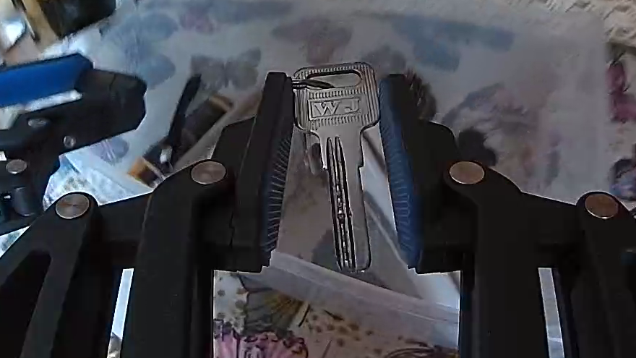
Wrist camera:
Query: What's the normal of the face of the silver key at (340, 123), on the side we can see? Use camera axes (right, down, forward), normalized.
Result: [-0.04, -0.28, -0.96]
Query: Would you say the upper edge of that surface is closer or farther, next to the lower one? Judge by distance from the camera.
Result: farther
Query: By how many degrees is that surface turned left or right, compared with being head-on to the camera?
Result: 0 degrees
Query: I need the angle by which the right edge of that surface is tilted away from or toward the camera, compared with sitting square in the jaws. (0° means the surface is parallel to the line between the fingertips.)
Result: 1 degree toward
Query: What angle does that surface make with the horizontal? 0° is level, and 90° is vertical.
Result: 16 degrees
